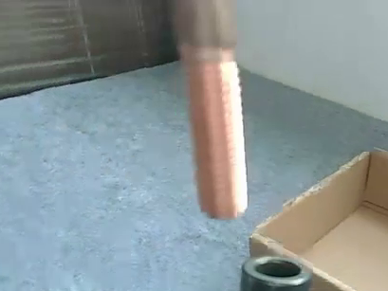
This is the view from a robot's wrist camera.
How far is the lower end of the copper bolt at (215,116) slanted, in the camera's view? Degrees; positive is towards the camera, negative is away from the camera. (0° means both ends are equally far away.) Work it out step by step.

Ends: lower (224,218); upper (206,0)
Axis, upper to lower (right, down, forward): x=0.08, y=0.96, z=0.27
Result: -13

